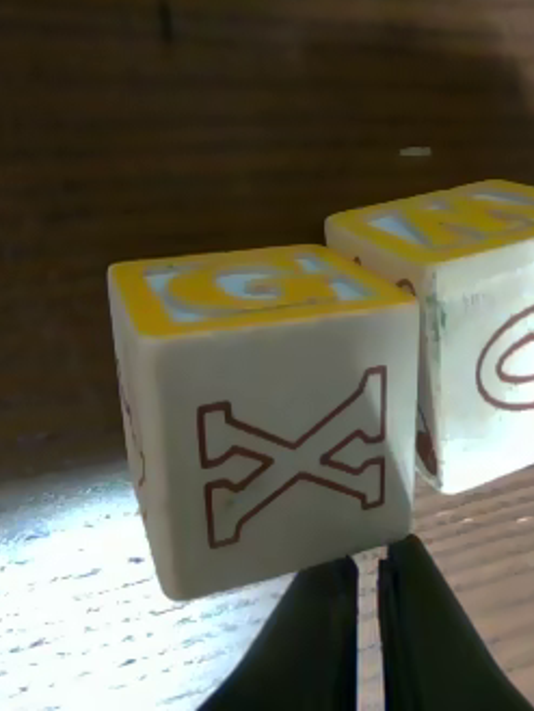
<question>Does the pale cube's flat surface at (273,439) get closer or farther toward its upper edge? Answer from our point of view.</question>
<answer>closer</answer>
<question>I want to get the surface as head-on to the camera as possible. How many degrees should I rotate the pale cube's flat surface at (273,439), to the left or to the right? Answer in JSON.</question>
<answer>{"turn": "left", "degrees": 18}</answer>
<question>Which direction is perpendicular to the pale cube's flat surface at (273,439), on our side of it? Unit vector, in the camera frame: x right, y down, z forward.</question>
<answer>[0.25, 0.37, -0.89]</answer>
